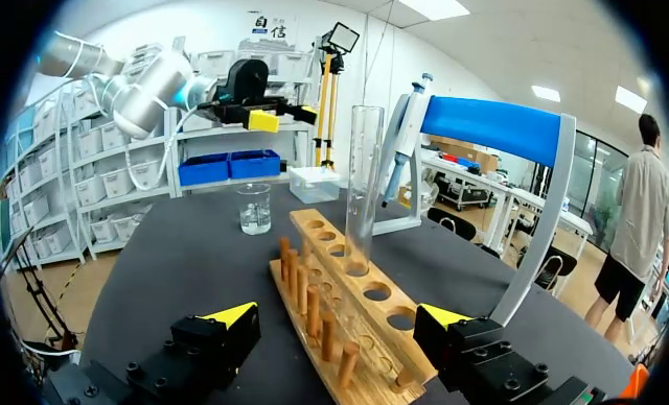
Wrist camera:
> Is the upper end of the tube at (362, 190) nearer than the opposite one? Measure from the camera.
yes
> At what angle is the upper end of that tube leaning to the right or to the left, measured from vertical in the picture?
to the right by 4°
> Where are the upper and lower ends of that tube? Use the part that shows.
(368, 106) and (355, 275)
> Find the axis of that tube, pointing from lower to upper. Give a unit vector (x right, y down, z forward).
x=0.02, y=-0.93, z=-0.38
